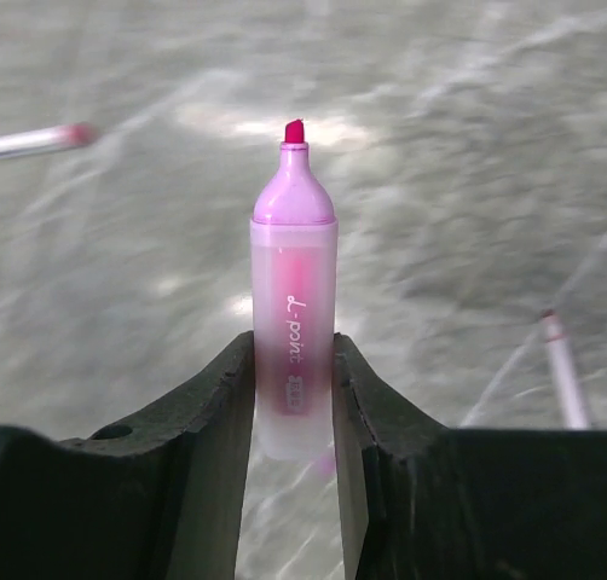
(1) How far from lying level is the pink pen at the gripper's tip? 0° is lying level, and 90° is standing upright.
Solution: 9 deg
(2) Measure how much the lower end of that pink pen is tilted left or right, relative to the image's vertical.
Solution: left by 1 deg
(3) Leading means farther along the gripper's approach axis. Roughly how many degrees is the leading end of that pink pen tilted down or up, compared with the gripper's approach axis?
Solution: up by 59 deg
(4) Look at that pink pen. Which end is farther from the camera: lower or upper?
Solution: the lower end
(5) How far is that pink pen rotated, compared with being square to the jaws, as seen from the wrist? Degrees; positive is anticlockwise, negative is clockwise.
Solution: -2
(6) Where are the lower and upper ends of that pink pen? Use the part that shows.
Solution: 292,459 and 296,120
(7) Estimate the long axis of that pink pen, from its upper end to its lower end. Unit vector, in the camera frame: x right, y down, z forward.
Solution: [-0.02, 0.94, 0.34]
